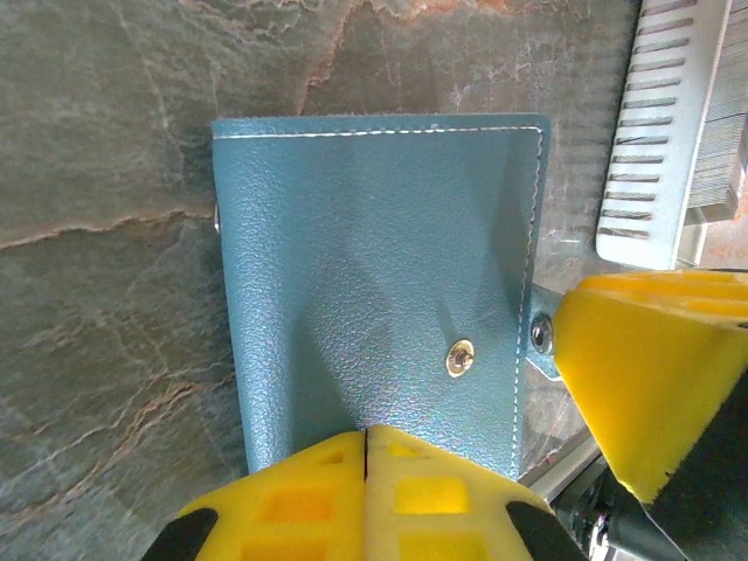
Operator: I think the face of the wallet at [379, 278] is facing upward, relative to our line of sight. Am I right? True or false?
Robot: False.
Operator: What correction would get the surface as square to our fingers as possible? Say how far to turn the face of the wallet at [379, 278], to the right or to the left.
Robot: Turn it 34° to the left.
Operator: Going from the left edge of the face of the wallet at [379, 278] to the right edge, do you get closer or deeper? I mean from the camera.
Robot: Deeper.
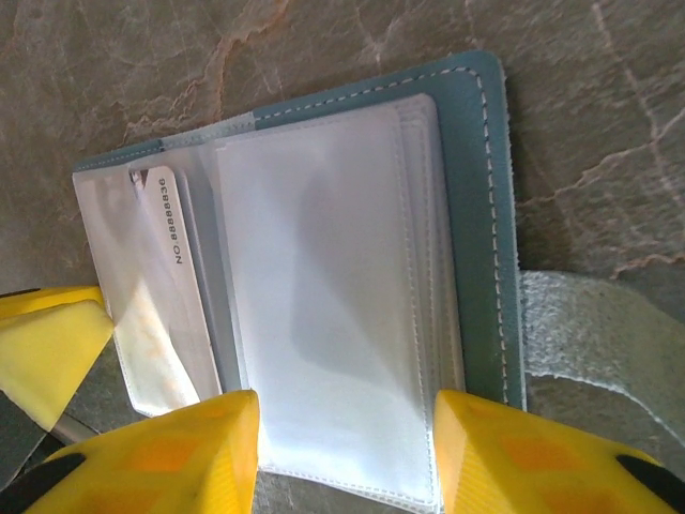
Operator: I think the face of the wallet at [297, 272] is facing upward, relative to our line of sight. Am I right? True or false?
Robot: False.
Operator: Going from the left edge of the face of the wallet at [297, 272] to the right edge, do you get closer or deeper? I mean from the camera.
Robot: Closer.
